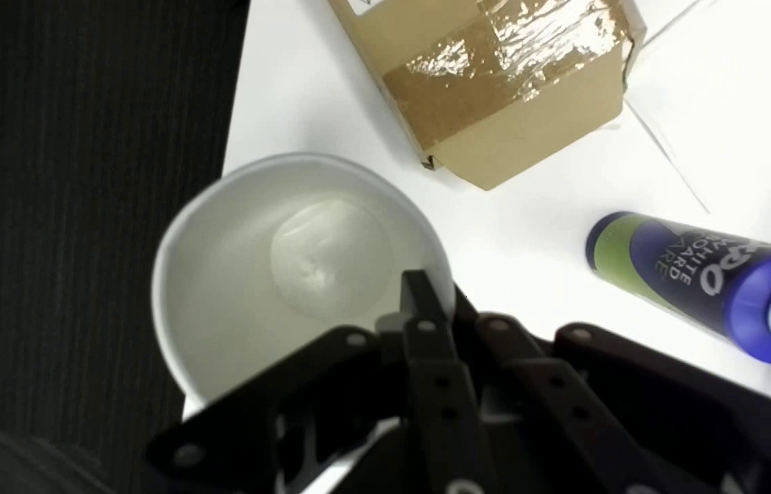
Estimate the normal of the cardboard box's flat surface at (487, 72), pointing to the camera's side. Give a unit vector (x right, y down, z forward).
(0.00, 0.29, -0.96)
